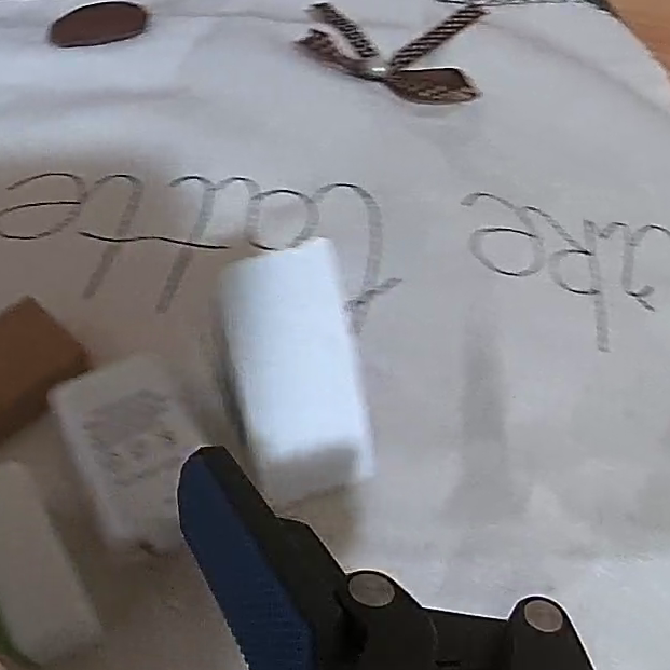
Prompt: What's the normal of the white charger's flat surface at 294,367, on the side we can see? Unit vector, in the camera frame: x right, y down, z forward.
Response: [0.36, 0.11, -0.93]

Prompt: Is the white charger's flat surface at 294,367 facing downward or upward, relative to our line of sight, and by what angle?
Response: 10 degrees downward

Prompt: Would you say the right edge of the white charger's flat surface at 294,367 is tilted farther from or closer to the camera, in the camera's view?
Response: farther from the camera

